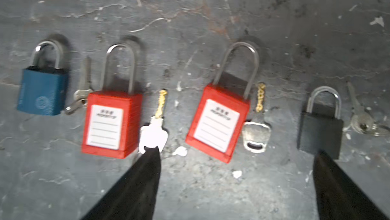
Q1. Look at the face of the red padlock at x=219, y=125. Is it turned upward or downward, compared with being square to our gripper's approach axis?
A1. Up

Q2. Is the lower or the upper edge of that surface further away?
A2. Lower

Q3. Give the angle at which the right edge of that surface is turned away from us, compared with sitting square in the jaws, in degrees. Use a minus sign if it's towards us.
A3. -6

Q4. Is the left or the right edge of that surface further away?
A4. Left

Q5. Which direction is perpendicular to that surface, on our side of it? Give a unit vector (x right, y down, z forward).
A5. x=-0.27, y=0.22, z=-0.94

